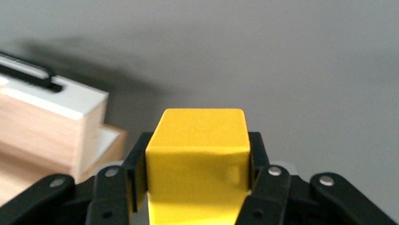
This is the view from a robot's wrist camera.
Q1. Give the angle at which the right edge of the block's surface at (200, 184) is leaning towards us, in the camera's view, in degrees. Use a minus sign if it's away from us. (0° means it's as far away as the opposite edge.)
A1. 3

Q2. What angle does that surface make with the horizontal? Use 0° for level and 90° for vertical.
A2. 11°

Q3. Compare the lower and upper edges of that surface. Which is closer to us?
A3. upper

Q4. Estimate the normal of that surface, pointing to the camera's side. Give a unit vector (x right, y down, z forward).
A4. [-0.04, 0.45, -0.89]

